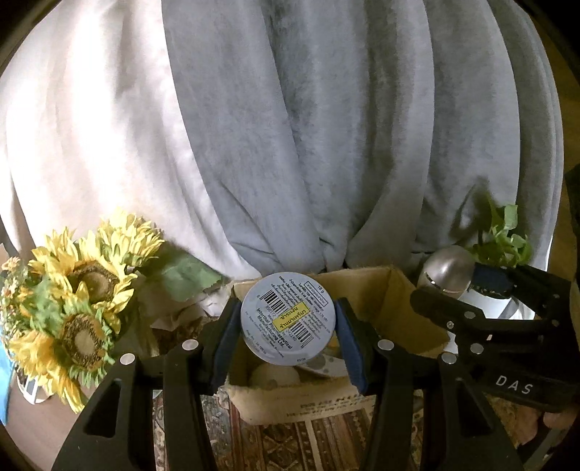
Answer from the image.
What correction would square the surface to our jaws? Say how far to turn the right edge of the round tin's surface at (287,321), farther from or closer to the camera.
Turn it 2 deg closer to the camera.

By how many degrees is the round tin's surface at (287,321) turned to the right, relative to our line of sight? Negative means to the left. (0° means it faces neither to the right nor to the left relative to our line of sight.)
3

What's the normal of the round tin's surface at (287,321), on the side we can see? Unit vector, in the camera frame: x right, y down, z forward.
(0.06, -0.45, -0.89)

